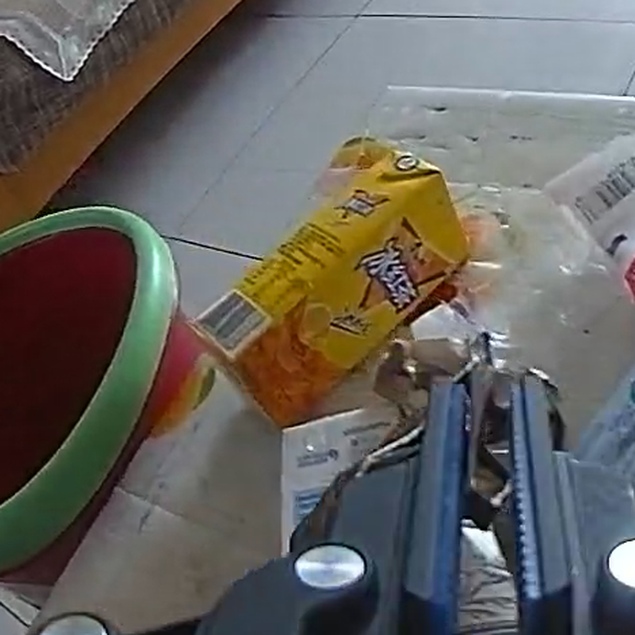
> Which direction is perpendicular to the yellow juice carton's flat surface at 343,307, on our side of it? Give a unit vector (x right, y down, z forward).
x=0.58, y=0.40, z=-0.71
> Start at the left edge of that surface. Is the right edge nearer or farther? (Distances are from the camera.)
farther
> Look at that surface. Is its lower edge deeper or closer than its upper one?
deeper
